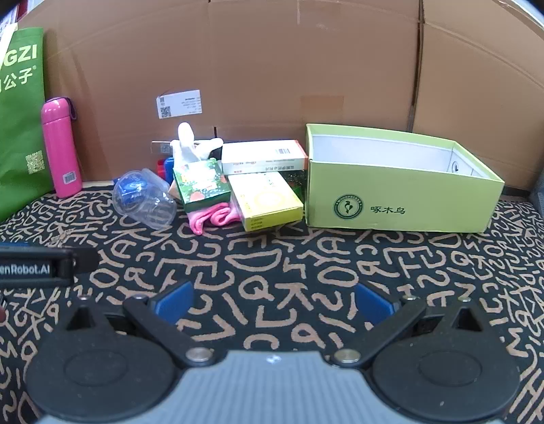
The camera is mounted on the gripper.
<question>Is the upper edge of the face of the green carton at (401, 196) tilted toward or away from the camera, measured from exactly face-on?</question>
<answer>Toward</answer>
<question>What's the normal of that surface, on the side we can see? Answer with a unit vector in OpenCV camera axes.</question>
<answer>[-0.09, 0.55, -0.83]</answer>
